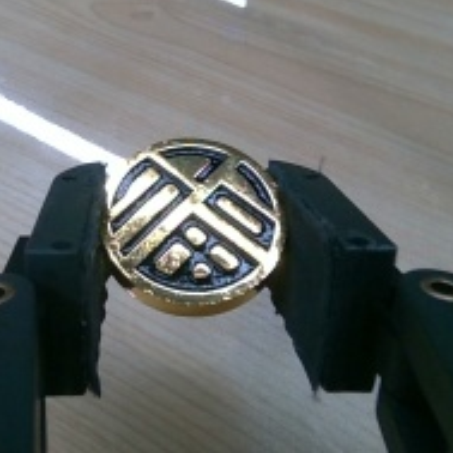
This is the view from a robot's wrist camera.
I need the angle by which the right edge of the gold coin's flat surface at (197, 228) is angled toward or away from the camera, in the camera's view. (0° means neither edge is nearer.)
0 deg
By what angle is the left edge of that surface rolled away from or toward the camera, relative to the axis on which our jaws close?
away by 6 deg
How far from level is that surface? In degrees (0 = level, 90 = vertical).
6 deg
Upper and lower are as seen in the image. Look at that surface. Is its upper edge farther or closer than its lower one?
farther
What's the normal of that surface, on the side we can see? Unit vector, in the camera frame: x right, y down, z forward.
[0.05, -0.41, -0.91]
